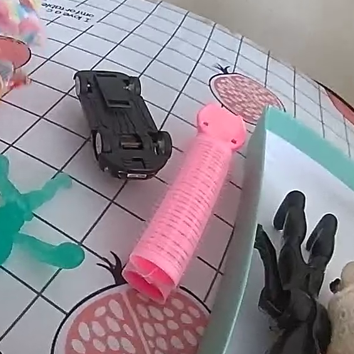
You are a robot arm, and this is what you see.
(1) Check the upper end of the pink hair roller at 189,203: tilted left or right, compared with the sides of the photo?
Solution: Right.
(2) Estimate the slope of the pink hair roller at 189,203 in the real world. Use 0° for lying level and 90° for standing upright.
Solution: 3 degrees.
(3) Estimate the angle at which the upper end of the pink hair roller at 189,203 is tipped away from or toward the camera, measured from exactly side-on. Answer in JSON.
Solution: {"direction": "away", "degrees": 47}
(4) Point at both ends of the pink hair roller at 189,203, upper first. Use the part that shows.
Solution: 228,110 and 140,292
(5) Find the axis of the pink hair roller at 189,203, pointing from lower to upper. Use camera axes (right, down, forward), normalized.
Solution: (0.36, -0.60, 0.72)
